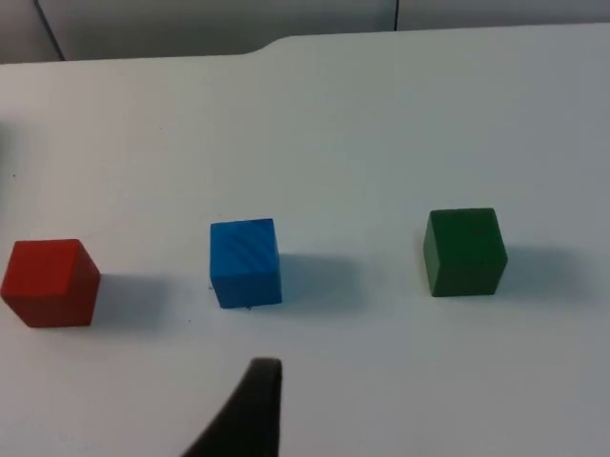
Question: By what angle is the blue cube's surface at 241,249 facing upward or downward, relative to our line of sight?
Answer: upward by 35°

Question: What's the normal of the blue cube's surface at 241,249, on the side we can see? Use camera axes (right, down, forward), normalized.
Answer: x=-0.04, y=-0.60, z=-0.80

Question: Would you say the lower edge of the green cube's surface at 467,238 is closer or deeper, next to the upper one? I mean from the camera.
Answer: closer

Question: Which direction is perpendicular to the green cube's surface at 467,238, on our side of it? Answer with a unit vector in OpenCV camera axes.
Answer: x=-0.06, y=-0.58, z=-0.81

